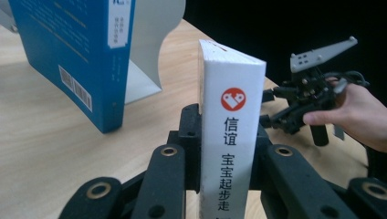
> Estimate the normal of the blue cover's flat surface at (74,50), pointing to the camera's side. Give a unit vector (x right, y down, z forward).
x=-0.56, y=0.44, z=-0.70
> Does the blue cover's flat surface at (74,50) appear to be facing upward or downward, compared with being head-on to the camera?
Downward.
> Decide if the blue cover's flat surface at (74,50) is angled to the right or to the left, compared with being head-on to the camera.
To the left.
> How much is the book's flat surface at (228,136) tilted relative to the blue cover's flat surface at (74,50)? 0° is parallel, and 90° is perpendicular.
35 degrees.
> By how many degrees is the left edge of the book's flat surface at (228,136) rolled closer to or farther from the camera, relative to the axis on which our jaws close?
Farther from the camera by 1 degree.
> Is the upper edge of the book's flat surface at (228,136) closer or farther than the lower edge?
Closer.
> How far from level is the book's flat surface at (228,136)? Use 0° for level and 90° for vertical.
67 degrees.
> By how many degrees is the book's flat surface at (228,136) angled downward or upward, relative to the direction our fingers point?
Downward by 2 degrees.
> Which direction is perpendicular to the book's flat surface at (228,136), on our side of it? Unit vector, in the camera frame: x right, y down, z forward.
x=-0.02, y=0.33, z=-0.94
